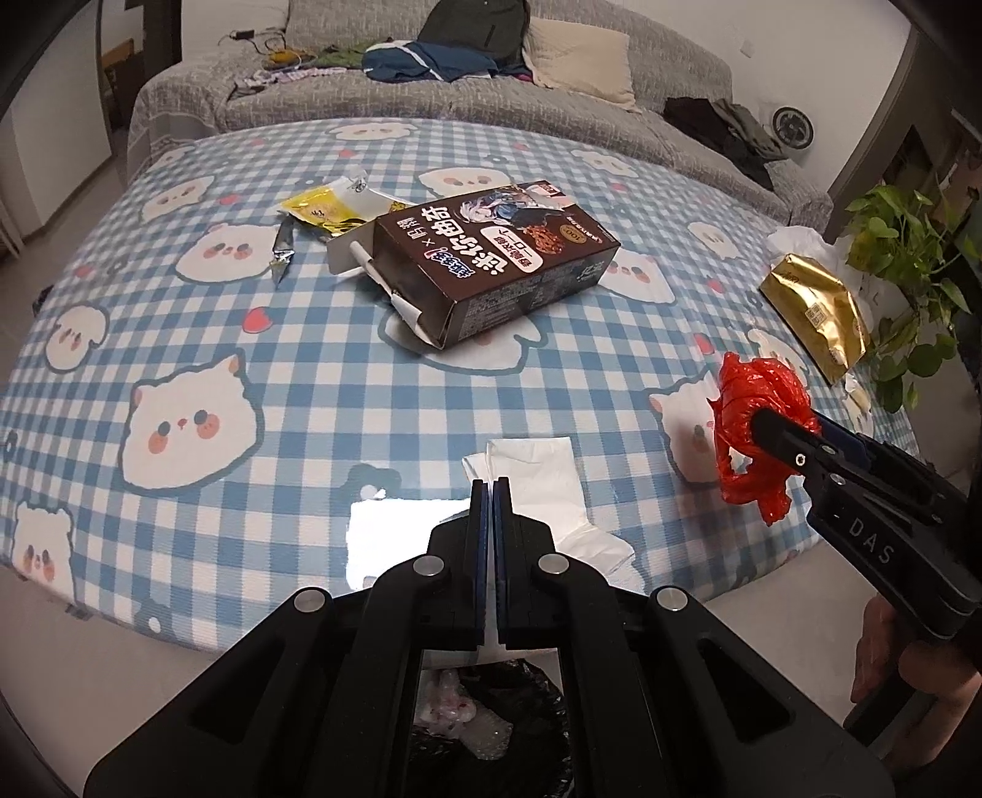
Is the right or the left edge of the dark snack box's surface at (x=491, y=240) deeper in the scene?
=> The right edge.
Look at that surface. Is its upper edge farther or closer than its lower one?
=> Farther.
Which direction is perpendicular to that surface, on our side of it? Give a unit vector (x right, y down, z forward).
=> (0.21, -0.48, -0.85)
